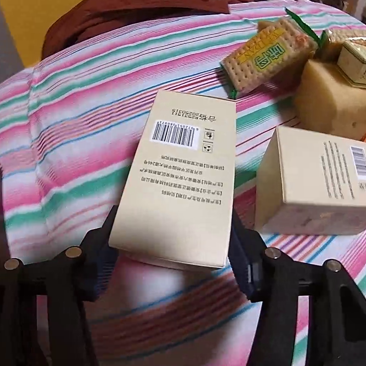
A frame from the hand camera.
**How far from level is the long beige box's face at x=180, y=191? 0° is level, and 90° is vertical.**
4°.

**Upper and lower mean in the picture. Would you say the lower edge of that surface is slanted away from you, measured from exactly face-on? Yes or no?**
No.

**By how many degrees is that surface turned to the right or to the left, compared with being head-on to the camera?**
3° to the right.

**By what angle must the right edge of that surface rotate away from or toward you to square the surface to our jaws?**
0°.

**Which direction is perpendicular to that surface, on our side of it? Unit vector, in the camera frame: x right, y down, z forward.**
x=0.05, y=-0.44, z=-0.90

